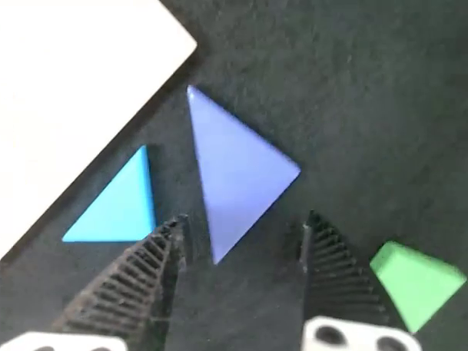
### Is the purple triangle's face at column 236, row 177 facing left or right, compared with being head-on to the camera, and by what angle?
Right by 2°.

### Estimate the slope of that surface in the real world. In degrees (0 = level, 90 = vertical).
2°.

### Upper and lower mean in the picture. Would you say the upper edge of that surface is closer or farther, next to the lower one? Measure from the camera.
Closer.

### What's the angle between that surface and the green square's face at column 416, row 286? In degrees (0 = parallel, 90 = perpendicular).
1°.

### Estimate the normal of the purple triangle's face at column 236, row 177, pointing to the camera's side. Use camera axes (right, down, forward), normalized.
(0.03, 0.39, -0.92)

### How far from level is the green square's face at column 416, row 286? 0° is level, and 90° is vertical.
1°.

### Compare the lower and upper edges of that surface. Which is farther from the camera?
Lower.

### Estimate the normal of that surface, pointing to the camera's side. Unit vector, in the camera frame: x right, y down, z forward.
(0.05, 0.41, -0.91)

